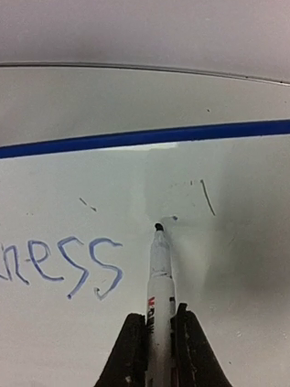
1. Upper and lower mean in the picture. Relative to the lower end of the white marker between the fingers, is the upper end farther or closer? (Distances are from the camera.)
farther
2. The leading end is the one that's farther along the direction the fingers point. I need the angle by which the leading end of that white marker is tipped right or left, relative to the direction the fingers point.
right by 1 degree
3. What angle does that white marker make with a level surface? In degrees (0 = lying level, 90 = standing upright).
33 degrees
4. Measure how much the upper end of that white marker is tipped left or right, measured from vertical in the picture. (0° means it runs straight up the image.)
right by 1 degree
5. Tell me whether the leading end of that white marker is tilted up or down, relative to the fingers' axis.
down
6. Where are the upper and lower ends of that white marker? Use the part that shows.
[162, 223] and [159, 386]
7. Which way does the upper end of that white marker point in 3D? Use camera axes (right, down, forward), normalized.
(0.06, -0.32, 0.95)
